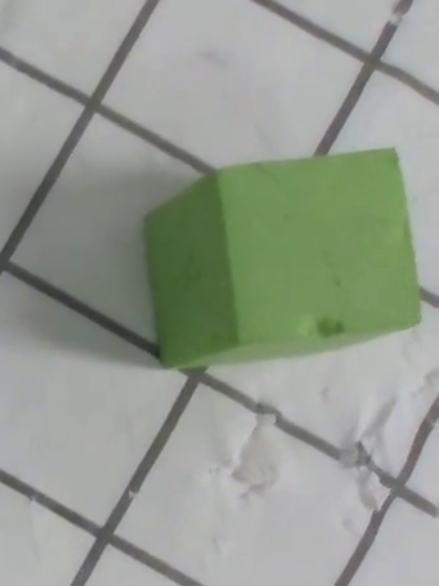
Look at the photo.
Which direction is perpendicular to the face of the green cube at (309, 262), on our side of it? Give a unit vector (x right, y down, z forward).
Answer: x=0.40, y=-0.19, z=-0.90
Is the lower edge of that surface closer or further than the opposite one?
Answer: closer
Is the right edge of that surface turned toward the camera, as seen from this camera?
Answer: no
